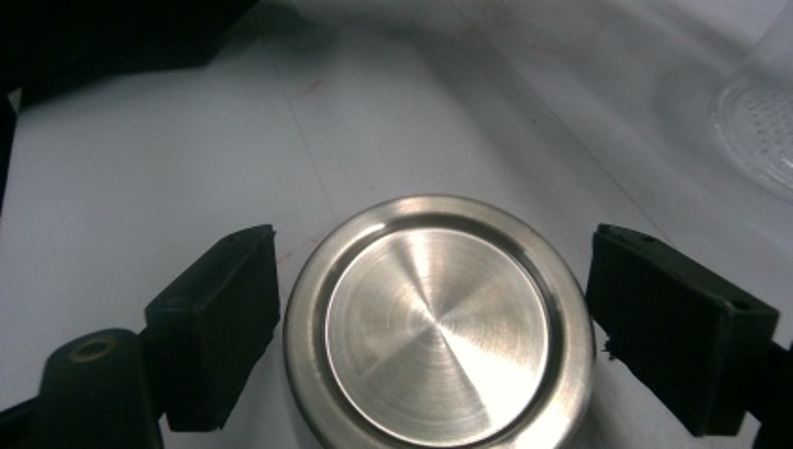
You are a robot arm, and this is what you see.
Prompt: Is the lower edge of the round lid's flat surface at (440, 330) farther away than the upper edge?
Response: No.

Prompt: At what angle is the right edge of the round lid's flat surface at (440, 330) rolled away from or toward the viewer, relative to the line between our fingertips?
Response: Toward by 5 deg.

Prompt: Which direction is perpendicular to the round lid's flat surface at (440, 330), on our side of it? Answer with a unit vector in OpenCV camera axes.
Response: [-0.08, -0.50, -0.87]

